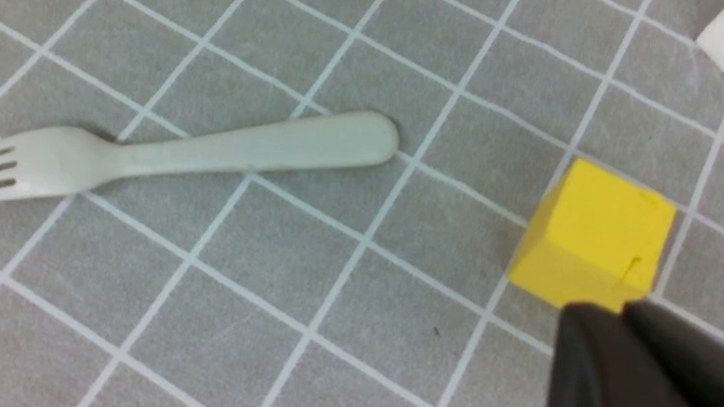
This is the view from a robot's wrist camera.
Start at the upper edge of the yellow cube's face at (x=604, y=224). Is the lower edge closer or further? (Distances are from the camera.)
closer

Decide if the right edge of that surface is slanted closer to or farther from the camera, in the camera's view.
farther

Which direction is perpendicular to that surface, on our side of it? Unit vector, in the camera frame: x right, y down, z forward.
x=0.19, y=-0.41, z=-0.89

